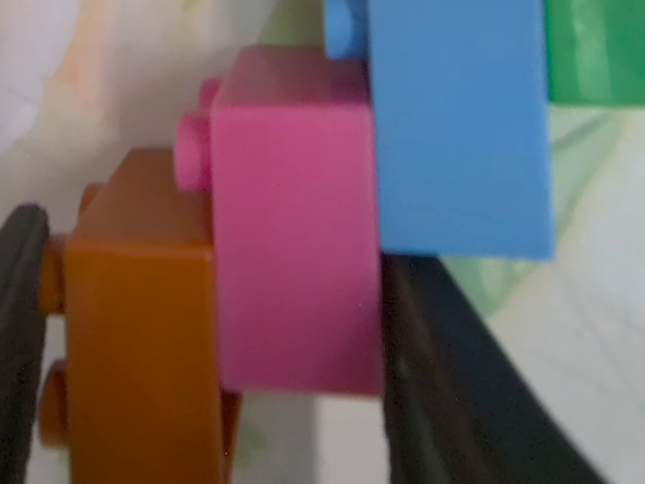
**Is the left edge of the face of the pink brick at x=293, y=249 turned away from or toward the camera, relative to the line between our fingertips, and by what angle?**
11 degrees away

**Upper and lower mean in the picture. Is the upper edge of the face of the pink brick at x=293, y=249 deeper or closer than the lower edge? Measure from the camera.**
closer

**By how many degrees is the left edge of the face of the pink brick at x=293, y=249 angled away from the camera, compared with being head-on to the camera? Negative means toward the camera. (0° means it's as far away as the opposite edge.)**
6

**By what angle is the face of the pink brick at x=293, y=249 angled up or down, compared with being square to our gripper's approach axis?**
28 degrees up

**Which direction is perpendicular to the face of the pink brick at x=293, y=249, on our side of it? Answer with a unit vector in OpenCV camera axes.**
x=-0.05, y=0.44, z=-0.90

